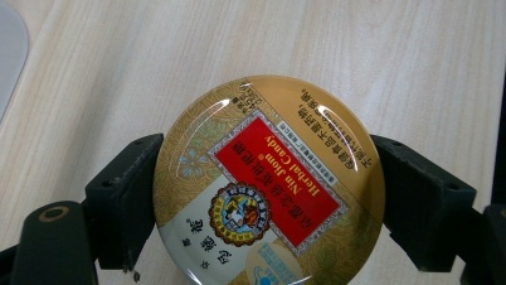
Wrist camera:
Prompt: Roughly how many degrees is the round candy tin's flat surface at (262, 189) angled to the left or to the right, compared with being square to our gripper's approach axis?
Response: 0 degrees

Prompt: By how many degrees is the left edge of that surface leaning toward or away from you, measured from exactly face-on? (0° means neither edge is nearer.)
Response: 5 degrees toward

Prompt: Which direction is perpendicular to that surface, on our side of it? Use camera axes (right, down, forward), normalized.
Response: [0.04, -0.03, -1.00]

